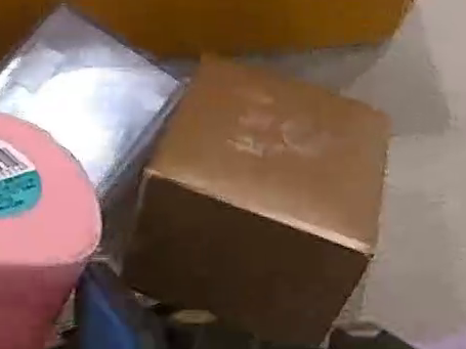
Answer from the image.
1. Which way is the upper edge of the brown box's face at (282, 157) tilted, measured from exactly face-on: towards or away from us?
away from us
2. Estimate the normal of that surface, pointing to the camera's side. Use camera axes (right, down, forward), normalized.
(0.19, -0.65, -0.73)
